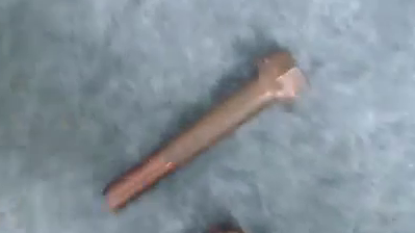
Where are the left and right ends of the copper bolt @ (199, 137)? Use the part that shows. (107, 203) and (298, 66)
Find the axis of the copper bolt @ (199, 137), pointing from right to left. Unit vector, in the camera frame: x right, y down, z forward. [-0.80, 0.57, 0.20]
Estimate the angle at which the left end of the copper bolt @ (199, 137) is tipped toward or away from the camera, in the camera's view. 14° away
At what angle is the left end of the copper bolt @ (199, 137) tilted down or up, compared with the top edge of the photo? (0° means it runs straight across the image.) 36° down
